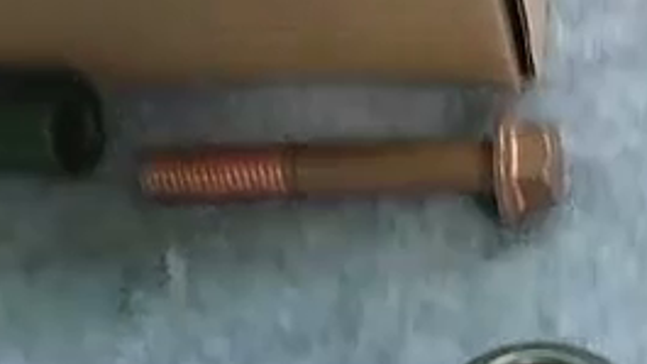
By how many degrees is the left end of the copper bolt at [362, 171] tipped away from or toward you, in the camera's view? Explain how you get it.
Ends: left [139, 176]; right [563, 166]
Axis, right to left (right, down, forward): x=-0.91, y=0.03, z=0.41
Result: Away by 23 deg

